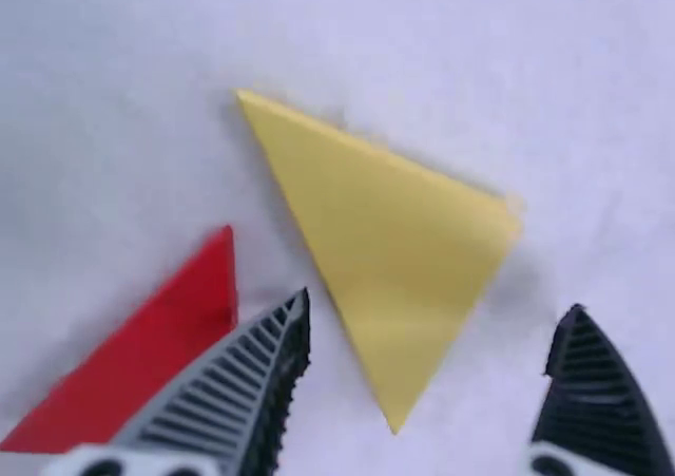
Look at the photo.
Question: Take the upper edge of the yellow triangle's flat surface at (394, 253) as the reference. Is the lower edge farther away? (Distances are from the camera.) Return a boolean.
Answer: True

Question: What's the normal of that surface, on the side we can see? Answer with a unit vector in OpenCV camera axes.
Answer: [0.00, 0.39, -0.92]

